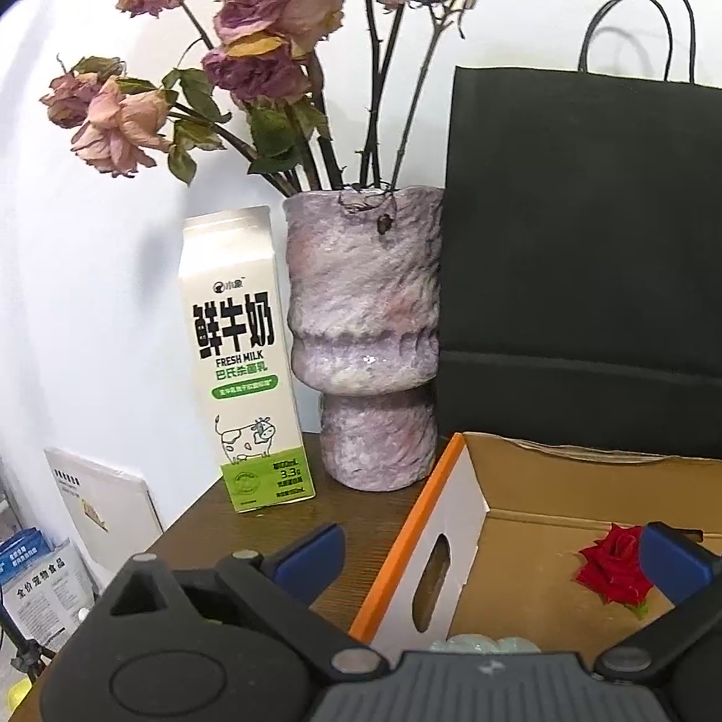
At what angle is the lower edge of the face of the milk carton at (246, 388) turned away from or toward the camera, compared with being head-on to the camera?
19° away from the camera
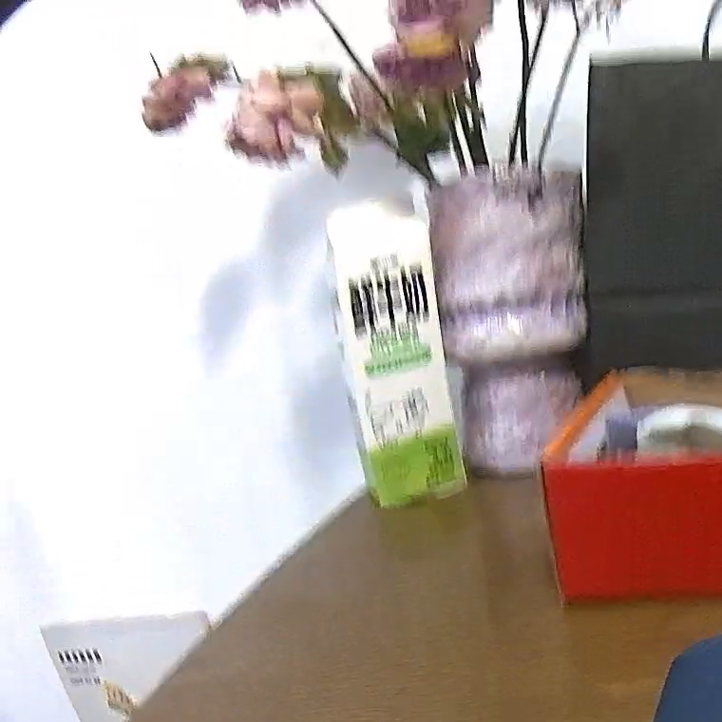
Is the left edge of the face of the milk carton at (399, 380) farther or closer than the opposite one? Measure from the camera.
closer
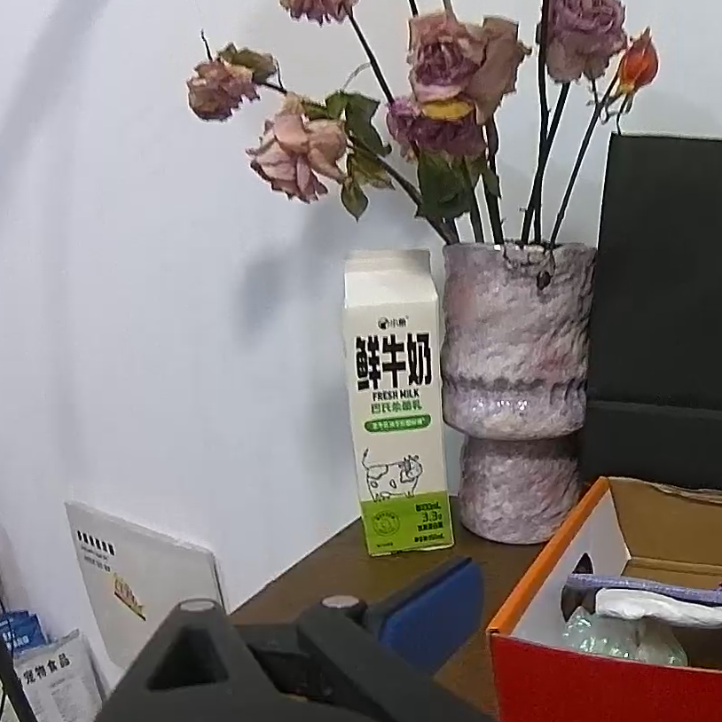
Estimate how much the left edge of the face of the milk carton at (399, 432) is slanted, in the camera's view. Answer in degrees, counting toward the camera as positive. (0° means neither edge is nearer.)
5
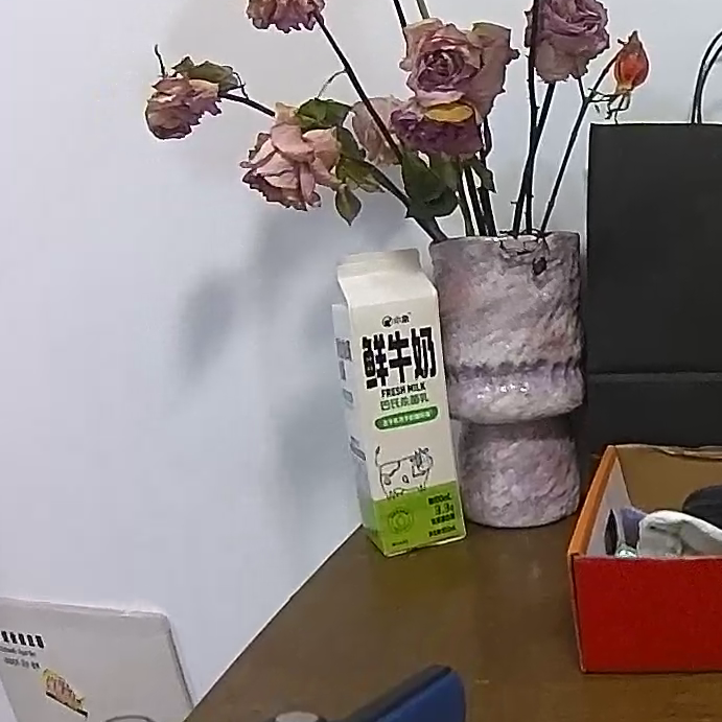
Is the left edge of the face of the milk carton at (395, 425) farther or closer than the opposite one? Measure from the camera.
closer
